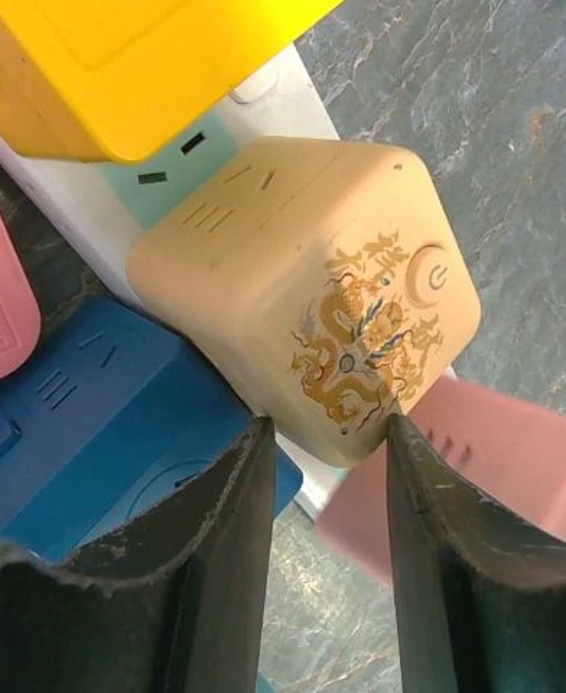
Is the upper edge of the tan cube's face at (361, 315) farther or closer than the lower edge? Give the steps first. Normal (right, down, forward): x=0.53, y=0.26, z=-0.81
Result: closer
